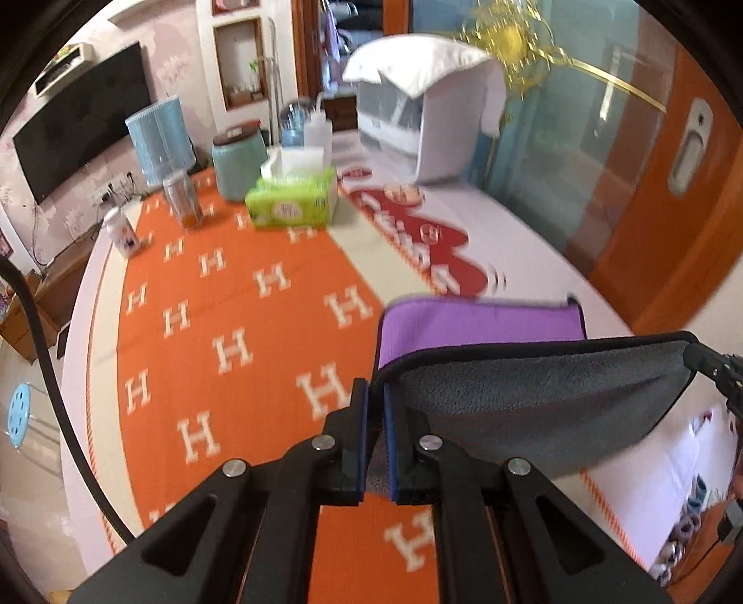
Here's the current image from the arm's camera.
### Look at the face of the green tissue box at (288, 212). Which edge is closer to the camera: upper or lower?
Upper

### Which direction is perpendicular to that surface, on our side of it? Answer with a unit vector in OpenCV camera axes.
[-0.02, 0.79, -0.62]

